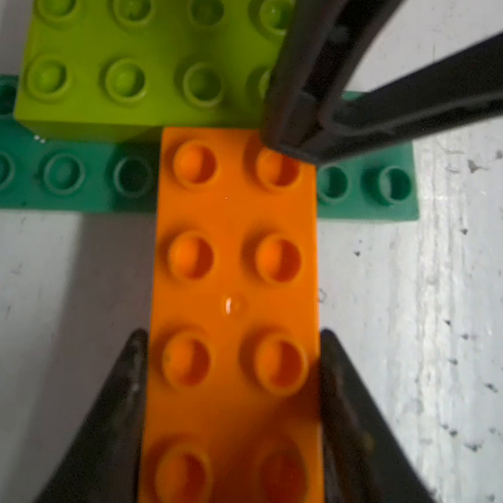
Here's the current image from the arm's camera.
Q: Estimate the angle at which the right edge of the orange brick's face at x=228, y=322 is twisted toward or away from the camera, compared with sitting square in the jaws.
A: 3 degrees away from the camera
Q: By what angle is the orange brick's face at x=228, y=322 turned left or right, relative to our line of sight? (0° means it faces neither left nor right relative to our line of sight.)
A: 3 degrees right
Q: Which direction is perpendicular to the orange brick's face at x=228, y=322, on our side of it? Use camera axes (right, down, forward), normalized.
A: [0.09, -0.02, -1.00]
